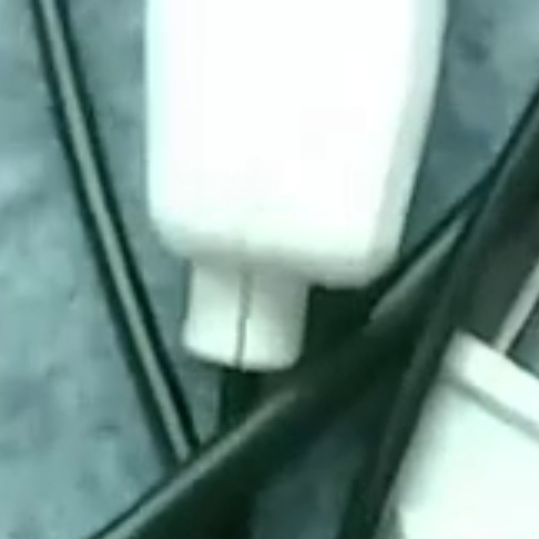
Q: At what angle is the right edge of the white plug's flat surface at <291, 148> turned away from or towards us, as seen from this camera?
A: Towards us by 5 degrees.
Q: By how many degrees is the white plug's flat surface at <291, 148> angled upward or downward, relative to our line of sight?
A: Downward by 6 degrees.
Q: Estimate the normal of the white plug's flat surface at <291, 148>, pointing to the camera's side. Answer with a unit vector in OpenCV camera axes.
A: (-0.10, 0.17, -0.98)
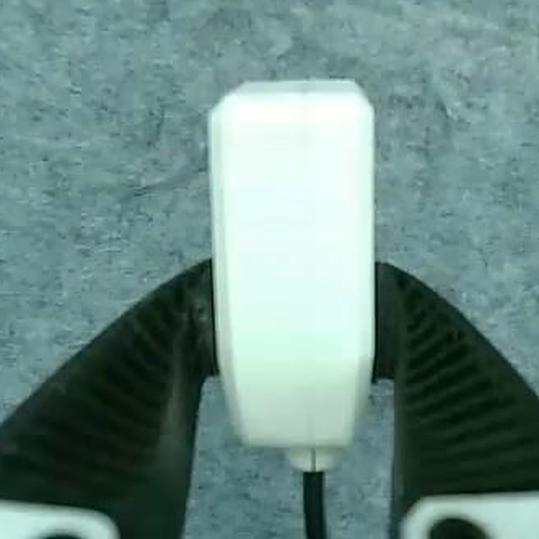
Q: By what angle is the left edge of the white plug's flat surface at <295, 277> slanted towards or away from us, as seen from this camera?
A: Away from us by 4 degrees.
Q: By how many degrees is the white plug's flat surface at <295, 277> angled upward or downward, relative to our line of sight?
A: Downward by 16 degrees.
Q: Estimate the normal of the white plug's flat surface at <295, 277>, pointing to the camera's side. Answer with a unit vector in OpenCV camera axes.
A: (-0.11, 0.26, -0.96)
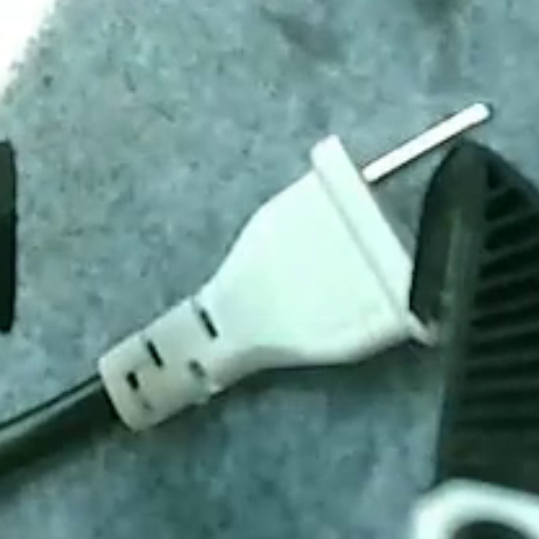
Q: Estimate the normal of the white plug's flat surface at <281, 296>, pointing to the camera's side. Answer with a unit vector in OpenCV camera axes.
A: (-0.13, -0.06, -0.99)
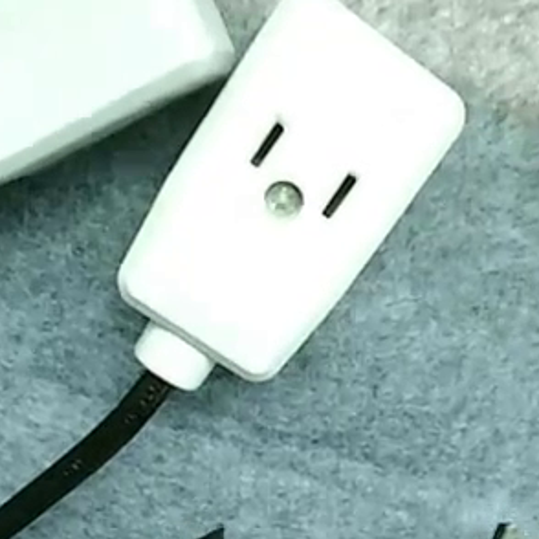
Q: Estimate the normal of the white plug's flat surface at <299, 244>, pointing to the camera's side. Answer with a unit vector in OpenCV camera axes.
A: (0.01, 0.10, -0.99)
